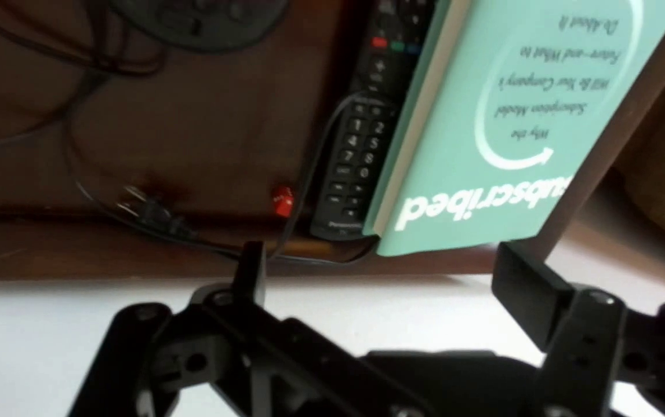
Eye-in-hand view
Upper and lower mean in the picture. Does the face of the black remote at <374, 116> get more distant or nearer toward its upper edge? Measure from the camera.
nearer
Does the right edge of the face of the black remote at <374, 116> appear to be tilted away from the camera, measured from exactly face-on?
yes
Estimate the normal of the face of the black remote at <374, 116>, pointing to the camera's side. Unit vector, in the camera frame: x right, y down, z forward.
x=0.24, y=0.58, z=-0.78
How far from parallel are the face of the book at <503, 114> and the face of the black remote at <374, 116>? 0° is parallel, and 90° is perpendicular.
10 degrees
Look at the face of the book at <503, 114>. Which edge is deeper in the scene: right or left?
right
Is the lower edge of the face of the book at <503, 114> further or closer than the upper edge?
further
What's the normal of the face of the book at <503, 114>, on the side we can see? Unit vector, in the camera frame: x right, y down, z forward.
x=0.40, y=0.57, z=-0.72
